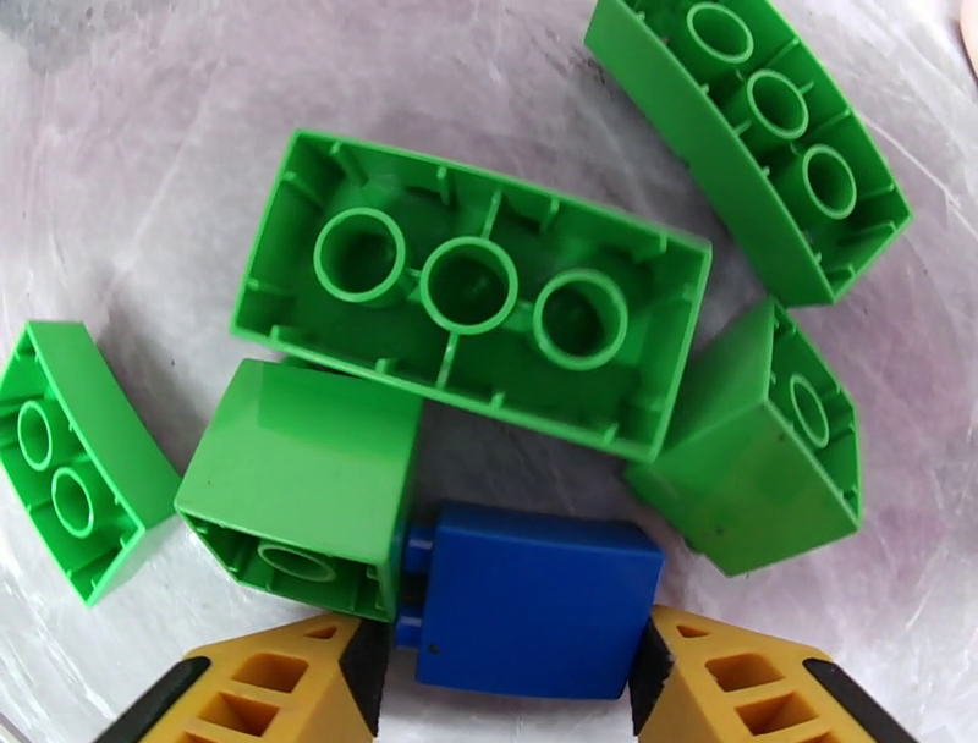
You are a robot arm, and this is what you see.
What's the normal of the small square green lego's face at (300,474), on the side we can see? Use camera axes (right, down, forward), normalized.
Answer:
(0.12, -0.67, -0.73)
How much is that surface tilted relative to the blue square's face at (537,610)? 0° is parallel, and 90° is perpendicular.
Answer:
45 degrees
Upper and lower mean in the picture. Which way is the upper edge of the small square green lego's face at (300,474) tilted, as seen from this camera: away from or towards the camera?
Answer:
away
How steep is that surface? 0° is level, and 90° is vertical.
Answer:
46 degrees
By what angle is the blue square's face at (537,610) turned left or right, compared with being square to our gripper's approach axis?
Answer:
4 degrees right
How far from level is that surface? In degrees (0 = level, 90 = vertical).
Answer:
1 degree
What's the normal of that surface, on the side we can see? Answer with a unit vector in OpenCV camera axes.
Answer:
(0.04, 0.04, -1.00)
